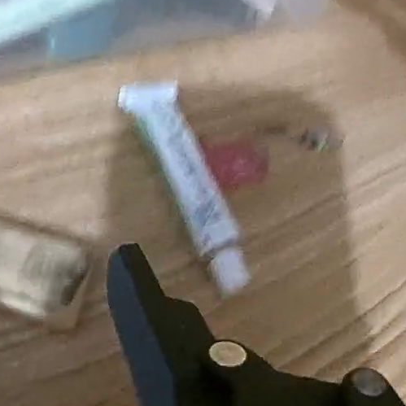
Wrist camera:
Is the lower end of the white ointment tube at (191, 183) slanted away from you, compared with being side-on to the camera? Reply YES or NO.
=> NO
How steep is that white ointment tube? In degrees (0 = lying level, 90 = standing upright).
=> 2°
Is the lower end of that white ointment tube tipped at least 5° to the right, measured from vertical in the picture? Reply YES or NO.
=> YES
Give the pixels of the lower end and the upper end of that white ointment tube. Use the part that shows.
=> (238, 289) and (138, 78)
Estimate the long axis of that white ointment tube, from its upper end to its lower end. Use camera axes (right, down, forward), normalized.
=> (0.40, 0.82, -0.42)
